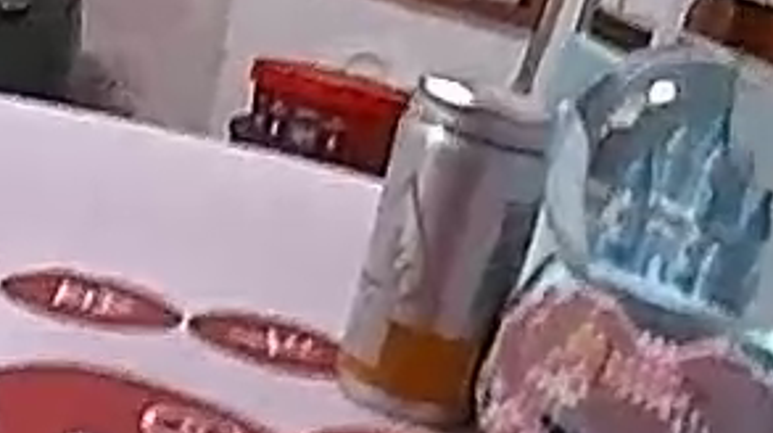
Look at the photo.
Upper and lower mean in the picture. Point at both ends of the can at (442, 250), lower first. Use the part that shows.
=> (392, 413) and (490, 88)
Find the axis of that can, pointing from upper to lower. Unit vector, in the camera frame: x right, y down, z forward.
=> x=-0.28, y=0.94, z=0.19
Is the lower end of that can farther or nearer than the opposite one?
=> Farther.
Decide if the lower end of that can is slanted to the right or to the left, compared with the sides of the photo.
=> Left.
